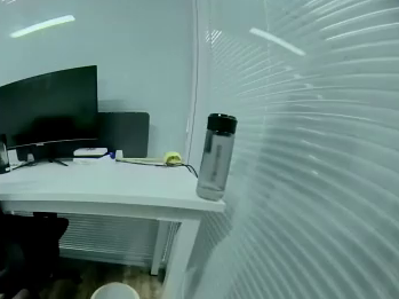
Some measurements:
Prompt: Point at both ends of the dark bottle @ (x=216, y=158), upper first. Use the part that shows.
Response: (x=222, y=113) and (x=208, y=199)

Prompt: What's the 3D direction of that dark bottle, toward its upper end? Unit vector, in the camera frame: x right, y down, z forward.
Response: x=0.13, y=-0.99, z=-0.05

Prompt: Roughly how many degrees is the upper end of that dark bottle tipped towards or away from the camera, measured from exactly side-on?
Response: 5 degrees towards.

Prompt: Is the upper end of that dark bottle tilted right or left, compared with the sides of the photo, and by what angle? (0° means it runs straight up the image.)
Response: 10 degrees right.

